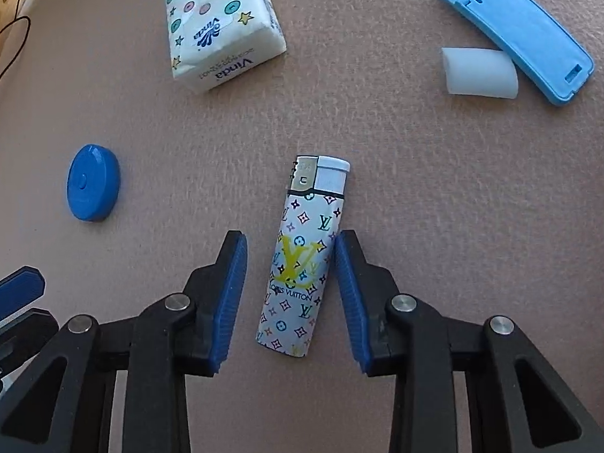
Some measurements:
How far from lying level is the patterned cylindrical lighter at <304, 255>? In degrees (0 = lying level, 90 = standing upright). 1°
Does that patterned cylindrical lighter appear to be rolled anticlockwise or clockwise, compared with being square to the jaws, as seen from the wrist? clockwise
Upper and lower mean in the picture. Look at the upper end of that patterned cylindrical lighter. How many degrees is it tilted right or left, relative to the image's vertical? right by 12°
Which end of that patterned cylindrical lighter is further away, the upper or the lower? the lower end
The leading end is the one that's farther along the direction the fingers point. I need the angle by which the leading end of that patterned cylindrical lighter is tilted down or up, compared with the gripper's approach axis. up by 68°
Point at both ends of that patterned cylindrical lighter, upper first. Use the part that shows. <324, 155> and <282, 354>
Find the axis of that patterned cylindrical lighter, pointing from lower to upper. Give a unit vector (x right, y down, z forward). [0.20, -0.98, -0.09]
